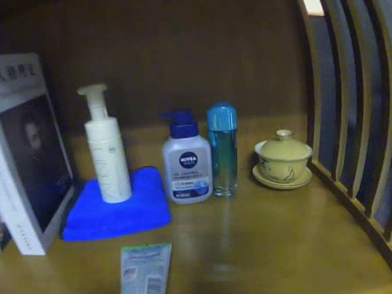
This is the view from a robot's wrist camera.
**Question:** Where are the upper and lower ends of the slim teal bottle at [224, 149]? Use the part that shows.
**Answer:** [220, 101] and [225, 197]

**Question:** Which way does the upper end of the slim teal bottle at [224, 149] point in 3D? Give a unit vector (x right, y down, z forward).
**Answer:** x=-0.07, y=-0.94, z=-0.34

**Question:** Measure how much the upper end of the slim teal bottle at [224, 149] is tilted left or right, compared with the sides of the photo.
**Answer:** Left by 3°.

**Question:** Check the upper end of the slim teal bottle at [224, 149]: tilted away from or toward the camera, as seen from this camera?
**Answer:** Toward the camera.

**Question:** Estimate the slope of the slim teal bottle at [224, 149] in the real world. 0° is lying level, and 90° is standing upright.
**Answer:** 88°.

